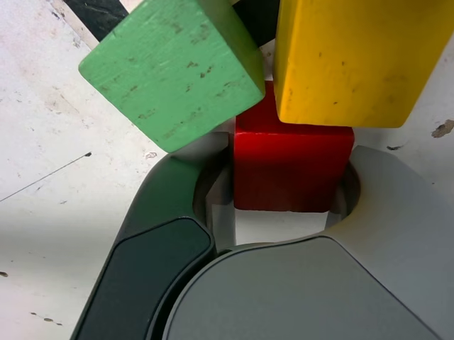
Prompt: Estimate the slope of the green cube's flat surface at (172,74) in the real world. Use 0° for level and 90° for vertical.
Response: 1°

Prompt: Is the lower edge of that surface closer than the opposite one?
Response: no

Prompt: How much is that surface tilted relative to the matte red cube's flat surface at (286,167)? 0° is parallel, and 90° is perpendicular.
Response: 6°

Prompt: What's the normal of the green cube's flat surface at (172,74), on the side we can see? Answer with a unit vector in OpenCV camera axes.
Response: [-0.04, 0.68, -0.73]

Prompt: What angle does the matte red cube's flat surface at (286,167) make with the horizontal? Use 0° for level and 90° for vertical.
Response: 7°

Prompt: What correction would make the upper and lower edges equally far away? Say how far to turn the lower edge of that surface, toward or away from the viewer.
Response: turn it toward the viewer by 36°

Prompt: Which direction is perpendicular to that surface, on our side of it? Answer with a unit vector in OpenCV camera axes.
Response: [-0.08, 0.59, -0.80]

